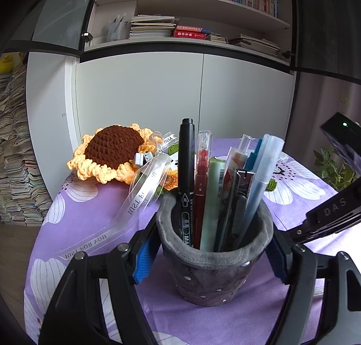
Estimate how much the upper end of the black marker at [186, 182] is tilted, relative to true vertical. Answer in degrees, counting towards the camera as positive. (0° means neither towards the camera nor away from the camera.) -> -25
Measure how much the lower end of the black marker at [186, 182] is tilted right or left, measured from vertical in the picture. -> 1° left
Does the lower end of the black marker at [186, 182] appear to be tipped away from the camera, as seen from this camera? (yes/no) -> yes
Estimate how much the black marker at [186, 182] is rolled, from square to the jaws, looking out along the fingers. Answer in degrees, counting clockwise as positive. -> 2
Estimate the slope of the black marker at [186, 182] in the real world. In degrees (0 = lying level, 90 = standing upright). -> 65°
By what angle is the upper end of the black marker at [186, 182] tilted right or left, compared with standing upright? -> 1° right
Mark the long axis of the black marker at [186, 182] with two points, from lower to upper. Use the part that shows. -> [186, 246] and [188, 118]
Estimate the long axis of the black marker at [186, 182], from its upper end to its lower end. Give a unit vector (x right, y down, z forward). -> [-0.02, 1.00, 0.09]
